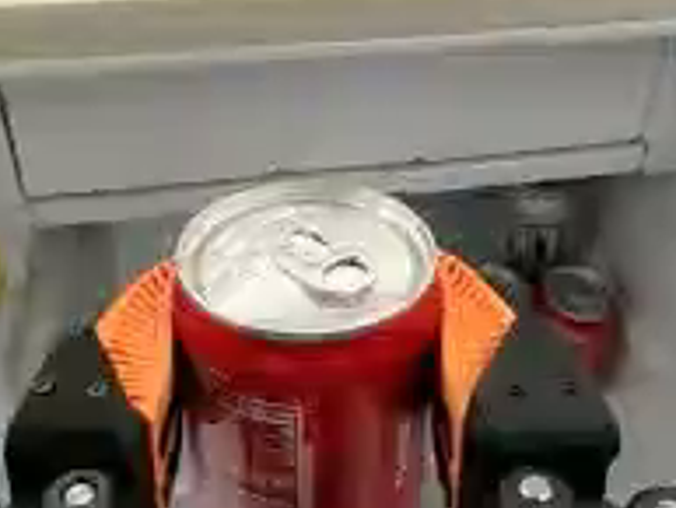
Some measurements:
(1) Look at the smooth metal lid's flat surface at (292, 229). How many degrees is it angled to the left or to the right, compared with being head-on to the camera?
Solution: 0 deg
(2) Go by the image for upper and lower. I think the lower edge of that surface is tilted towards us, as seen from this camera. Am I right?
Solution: Yes
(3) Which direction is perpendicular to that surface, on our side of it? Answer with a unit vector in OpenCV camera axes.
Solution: x=0.03, y=-0.76, z=-0.65
